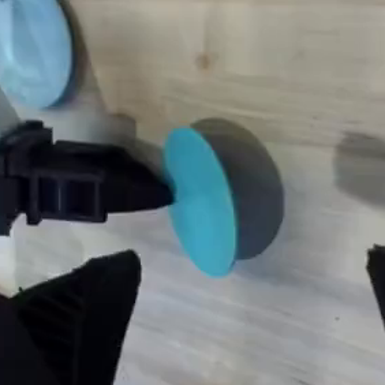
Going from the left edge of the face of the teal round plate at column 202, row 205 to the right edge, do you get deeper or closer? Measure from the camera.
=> Closer
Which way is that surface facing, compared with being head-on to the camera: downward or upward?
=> Downward
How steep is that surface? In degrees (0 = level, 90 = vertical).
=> 28°
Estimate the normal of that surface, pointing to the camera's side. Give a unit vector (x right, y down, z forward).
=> [-0.90, 0.21, -0.39]
